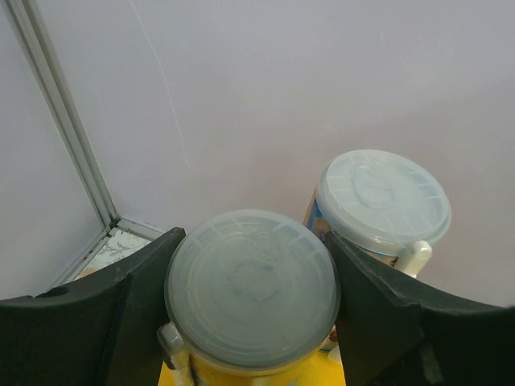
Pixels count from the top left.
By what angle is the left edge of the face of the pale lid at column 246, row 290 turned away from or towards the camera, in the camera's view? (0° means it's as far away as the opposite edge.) 2 degrees towards
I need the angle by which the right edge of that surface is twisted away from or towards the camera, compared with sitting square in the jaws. 3 degrees away
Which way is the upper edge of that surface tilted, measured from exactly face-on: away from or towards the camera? Away
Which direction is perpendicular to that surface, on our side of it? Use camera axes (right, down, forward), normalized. x=0.05, y=-0.69, z=-0.72
